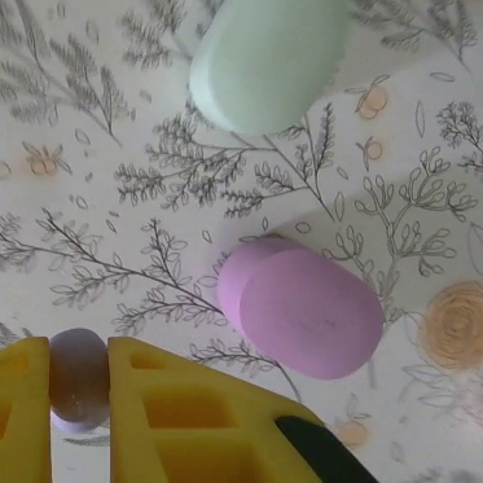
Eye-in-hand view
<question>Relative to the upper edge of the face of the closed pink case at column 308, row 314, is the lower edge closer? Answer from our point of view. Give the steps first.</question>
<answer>Normal (right, down, forward): [0.40, 0.25, -0.88]
Result: No</answer>
